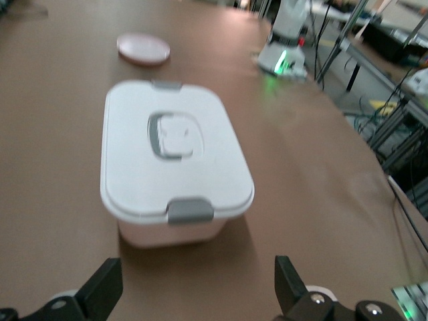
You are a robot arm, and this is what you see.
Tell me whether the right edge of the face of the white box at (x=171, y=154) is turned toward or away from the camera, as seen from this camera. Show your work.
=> Normal (right, down, forward): x=0.24, y=-0.67, z=-0.71
Result: Away from the camera
